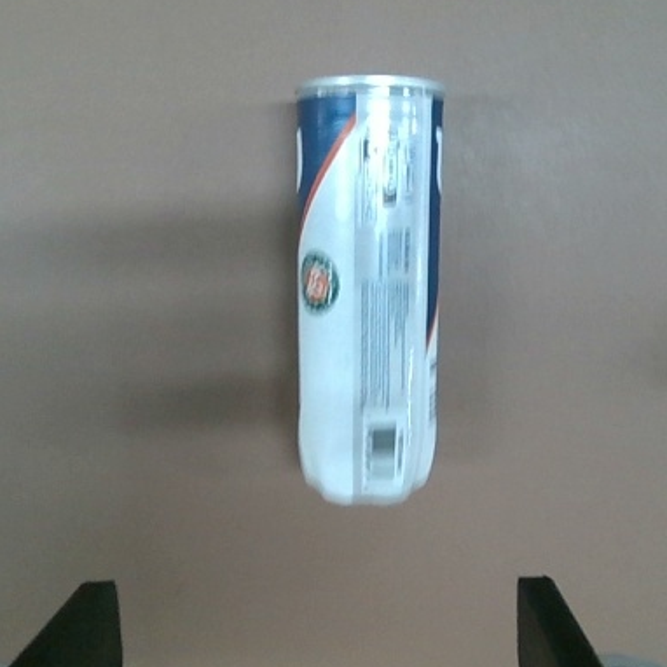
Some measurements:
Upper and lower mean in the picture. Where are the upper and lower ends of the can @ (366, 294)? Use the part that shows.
(369, 75) and (363, 504)
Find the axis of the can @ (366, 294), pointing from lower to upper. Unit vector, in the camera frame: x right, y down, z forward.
[0.00, -0.98, -0.20]
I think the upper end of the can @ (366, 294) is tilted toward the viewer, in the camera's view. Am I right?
Yes.
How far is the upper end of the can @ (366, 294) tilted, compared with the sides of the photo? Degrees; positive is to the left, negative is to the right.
-1
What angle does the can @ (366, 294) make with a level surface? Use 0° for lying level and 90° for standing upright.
0°.
